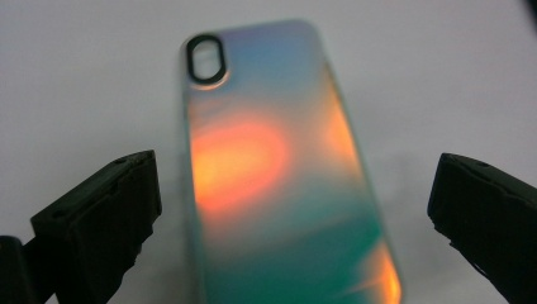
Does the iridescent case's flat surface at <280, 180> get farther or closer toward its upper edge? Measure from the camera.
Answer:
Farther.
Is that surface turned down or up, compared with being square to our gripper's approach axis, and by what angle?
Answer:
Up by 39 deg.
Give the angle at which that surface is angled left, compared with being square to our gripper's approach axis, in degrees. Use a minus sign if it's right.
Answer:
-2
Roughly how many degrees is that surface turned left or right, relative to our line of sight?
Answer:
Right by 4 deg.
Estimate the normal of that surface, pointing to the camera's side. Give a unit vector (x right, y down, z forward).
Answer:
x=0.03, y=-0.36, z=-0.93
